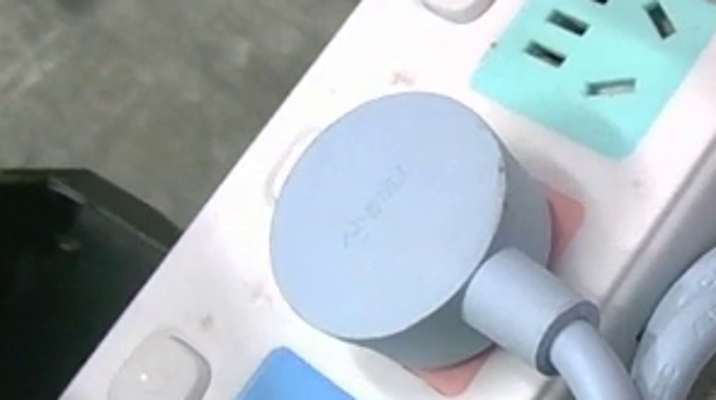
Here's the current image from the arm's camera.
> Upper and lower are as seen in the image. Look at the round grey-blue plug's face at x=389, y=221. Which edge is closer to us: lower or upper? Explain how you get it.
Normal (right, down, forward): (-0.48, -0.38, -0.79)
Result: lower
